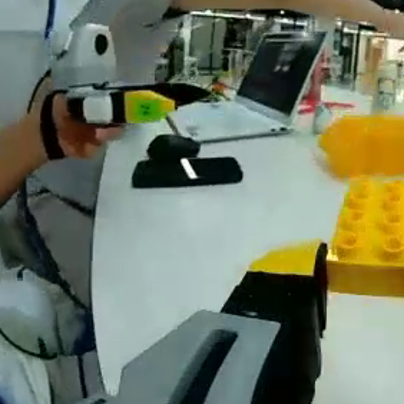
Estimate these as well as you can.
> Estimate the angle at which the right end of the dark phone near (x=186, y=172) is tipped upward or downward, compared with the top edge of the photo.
Up by 4 deg
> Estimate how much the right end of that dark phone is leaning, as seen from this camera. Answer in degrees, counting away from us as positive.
0
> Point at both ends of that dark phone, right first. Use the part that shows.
(x=242, y=168) and (x=131, y=175)
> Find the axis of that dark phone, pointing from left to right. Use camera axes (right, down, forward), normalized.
[0.99, -0.12, 0.03]
